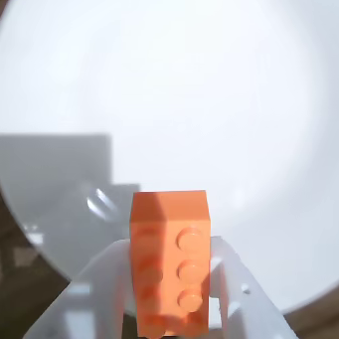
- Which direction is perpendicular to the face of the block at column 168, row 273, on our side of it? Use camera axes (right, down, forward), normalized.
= x=0.05, y=0.34, z=-0.94
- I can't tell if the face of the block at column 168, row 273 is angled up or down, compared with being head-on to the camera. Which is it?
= Down.
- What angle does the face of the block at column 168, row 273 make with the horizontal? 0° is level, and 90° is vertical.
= 22 degrees.
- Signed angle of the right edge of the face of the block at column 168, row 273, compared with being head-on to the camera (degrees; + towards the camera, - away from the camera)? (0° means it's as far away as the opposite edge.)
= -3
